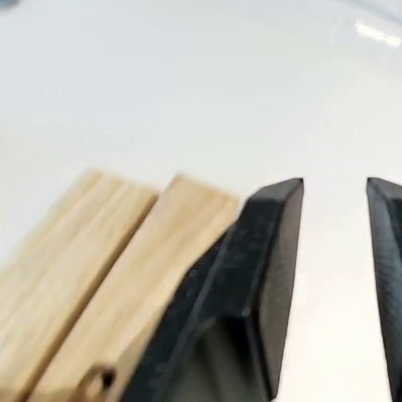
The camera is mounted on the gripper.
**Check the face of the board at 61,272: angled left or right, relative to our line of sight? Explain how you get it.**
Normal (right, down, forward): [-0.14, -0.57, -0.81]
Result: left

